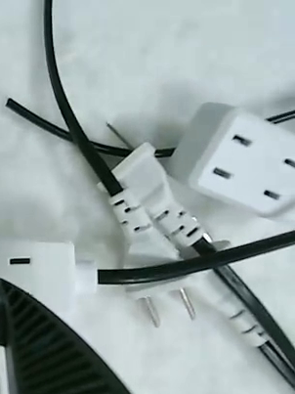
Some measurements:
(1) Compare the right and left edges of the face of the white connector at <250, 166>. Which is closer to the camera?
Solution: left
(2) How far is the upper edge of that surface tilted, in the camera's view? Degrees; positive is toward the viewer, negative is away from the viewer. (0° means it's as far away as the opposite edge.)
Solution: 12
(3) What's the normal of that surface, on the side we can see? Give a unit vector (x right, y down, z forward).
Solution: [0.42, 0.22, -0.88]
